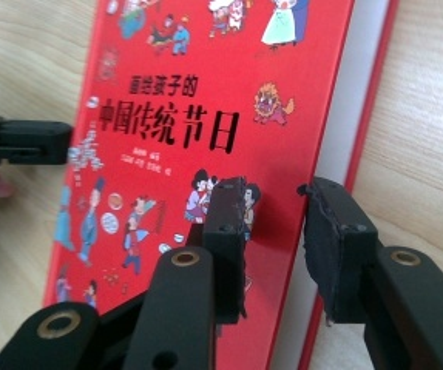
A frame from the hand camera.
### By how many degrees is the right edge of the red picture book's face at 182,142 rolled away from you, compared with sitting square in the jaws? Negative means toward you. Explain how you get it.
Normal (right, down, forward): x=-0.59, y=-0.07, z=-0.81
Line between the fingertips: x=1.00, y=0.01, z=-0.07
Result: -32

